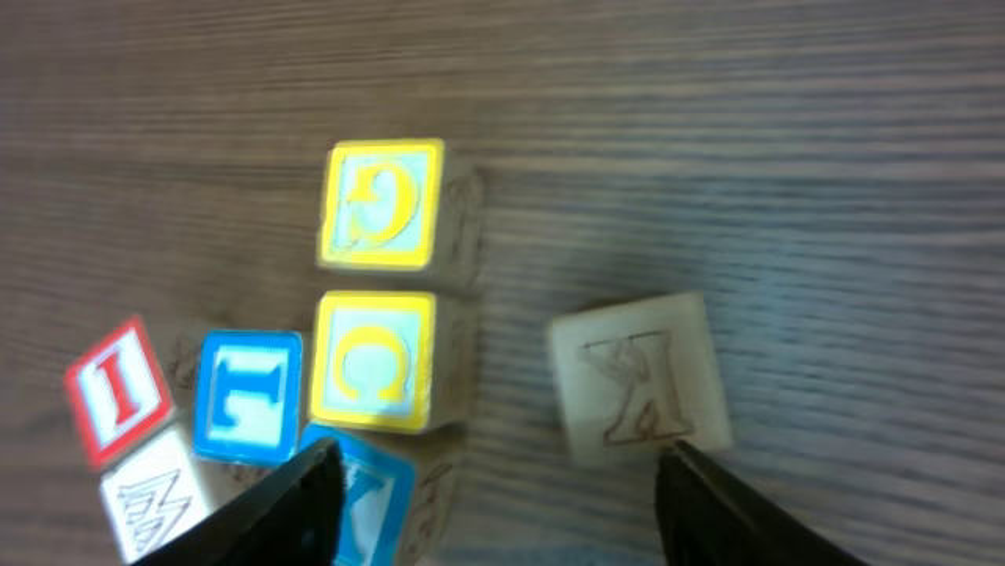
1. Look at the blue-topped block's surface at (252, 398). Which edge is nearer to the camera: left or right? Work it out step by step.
Normal (right, down, forward): x=-0.24, y=-0.12, z=-0.96
Result: right
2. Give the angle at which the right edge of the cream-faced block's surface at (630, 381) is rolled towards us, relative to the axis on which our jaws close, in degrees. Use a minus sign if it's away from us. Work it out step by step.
Normal (right, down, forward): x=-0.32, y=-0.15, z=-0.94
Line between the fingertips: x=1.00, y=0.01, z=0.00
Result: 19
